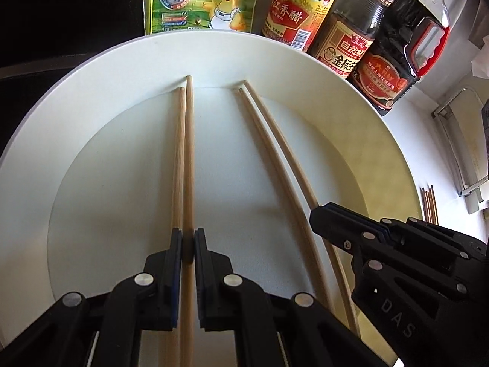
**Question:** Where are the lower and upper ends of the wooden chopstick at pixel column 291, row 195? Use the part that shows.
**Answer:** column 325, row 308 and column 240, row 88

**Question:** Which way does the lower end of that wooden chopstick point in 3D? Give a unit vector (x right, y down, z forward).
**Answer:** x=0.34, y=0.90, z=-0.25

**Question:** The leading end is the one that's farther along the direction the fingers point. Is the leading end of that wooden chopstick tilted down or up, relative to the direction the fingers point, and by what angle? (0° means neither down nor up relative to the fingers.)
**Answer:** 53 degrees up

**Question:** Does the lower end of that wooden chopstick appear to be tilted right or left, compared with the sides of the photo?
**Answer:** Right

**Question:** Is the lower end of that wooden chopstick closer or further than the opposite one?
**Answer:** Closer

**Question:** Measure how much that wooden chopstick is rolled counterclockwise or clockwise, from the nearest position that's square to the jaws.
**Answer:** 19 degrees counterclockwise

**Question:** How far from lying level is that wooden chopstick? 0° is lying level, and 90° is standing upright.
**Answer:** 1 degree

